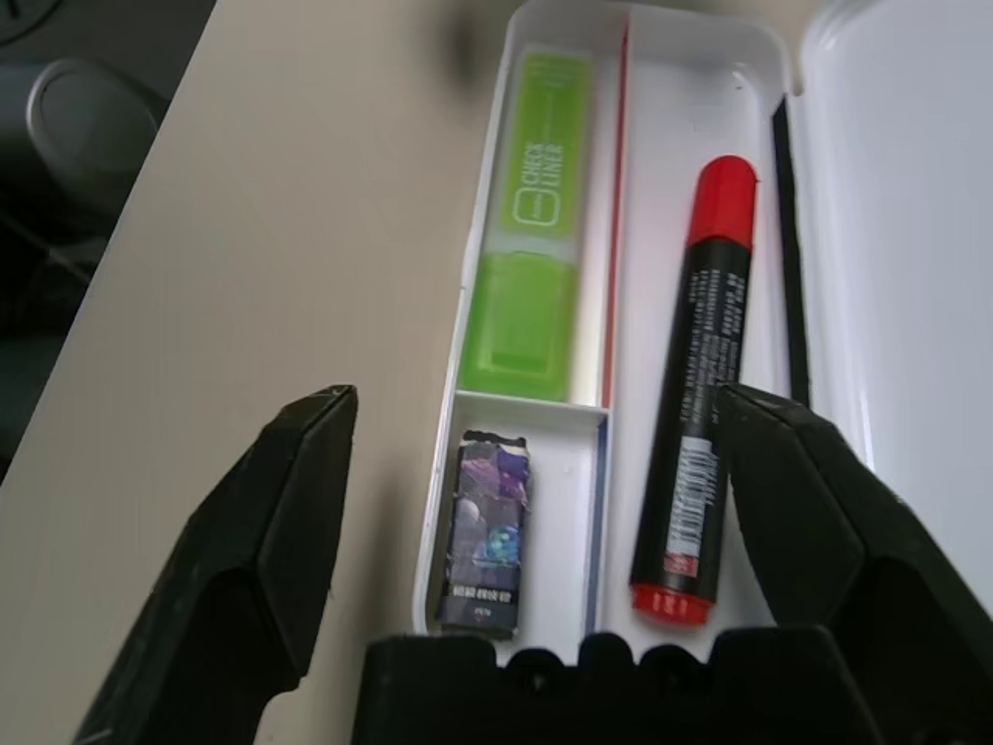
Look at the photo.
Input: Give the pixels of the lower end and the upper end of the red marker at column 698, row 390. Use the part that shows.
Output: column 661, row 621 and column 733, row 156
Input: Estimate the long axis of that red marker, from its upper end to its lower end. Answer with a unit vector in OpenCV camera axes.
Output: (-0.26, 0.90, -0.35)
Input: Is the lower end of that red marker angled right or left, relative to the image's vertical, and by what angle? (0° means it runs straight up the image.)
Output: Left by 9°
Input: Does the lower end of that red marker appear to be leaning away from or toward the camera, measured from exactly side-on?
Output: Toward
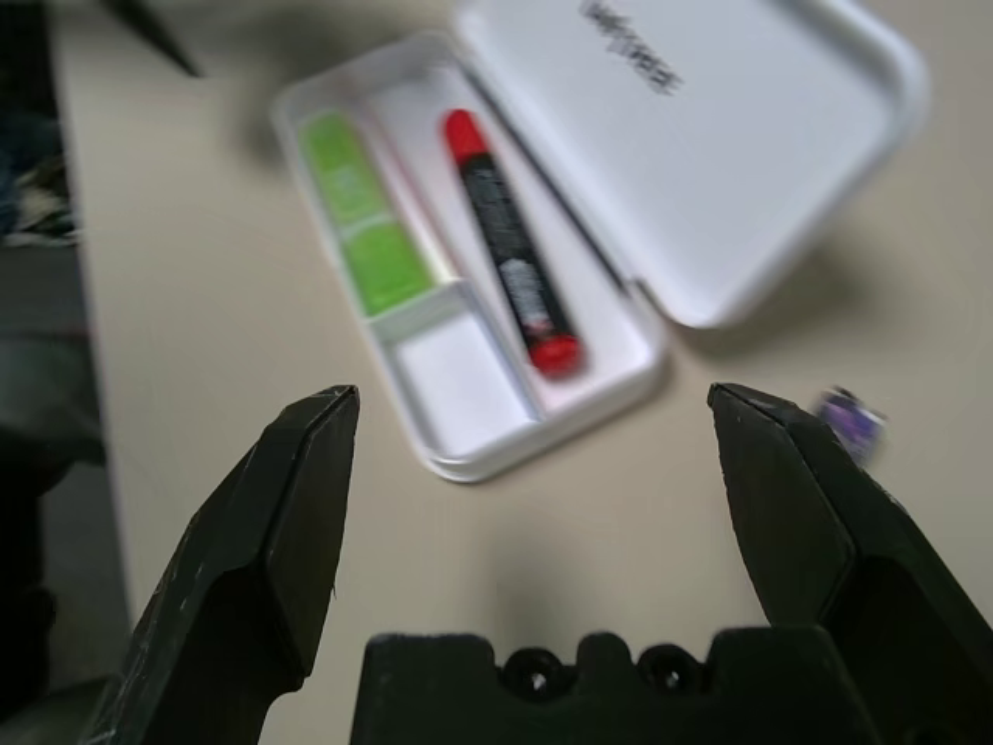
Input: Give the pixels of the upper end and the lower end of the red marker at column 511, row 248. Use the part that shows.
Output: column 454, row 111 and column 564, row 376
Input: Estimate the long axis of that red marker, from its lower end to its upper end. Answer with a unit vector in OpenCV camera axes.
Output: (-0.30, -0.84, 0.46)
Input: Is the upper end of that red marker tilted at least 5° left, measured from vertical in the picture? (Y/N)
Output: Y
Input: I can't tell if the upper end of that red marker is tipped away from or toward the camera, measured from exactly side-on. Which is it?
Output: Away
